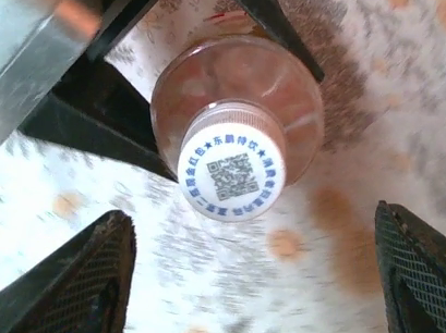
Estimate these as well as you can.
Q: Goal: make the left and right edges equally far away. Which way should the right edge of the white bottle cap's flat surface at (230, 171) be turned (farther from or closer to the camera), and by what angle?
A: 0 degrees
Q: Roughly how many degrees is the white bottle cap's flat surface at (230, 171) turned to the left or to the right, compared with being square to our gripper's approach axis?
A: right by 2 degrees
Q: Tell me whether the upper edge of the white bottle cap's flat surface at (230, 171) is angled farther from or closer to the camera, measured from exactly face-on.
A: closer
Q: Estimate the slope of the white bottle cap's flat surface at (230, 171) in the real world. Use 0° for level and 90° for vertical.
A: 33 degrees
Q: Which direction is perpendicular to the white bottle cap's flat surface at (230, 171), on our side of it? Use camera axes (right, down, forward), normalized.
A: [-0.02, 0.44, -0.90]
